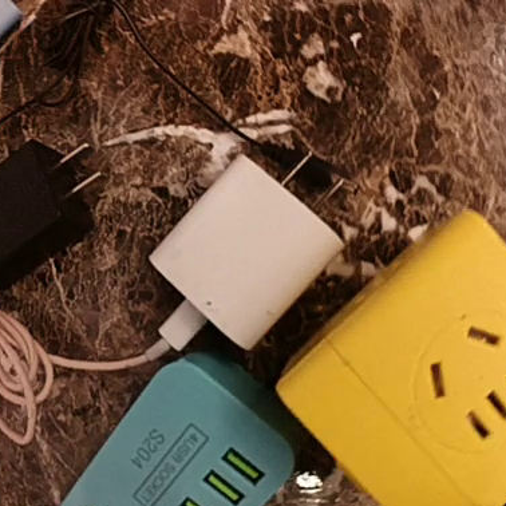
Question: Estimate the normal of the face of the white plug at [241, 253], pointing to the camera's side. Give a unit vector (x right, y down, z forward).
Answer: [-0.12, -0.06, -0.99]

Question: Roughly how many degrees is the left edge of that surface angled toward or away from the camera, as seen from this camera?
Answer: away from the camera by 8°

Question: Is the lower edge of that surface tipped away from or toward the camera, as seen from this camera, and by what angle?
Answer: toward the camera by 4°

